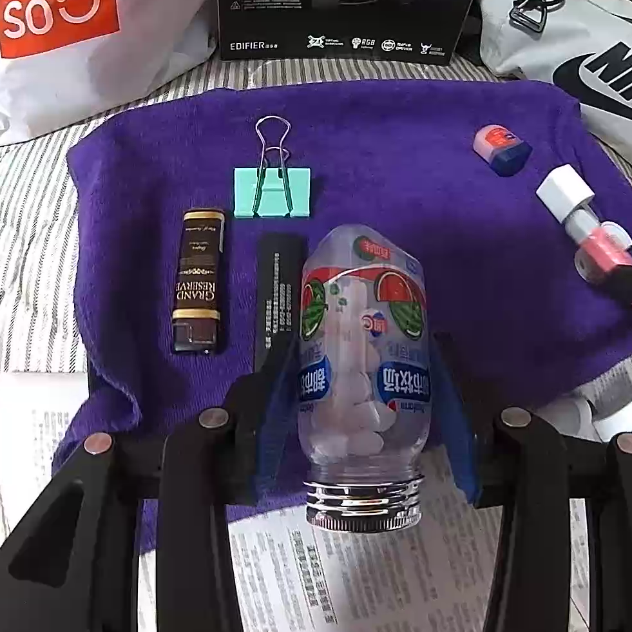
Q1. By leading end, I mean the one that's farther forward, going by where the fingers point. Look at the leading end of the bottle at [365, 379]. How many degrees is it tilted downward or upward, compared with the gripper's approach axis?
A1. 51 deg up

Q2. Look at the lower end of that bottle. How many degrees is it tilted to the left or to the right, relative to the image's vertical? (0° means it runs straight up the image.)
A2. 0 deg

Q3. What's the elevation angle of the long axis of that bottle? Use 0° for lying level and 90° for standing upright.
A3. 8 deg

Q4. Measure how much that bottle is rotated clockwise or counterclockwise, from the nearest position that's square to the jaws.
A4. 0 deg

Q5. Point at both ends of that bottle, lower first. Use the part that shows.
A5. [365, 532] and [365, 224]

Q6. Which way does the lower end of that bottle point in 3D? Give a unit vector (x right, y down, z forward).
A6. x=-0.04, y=0.97, z=-0.22

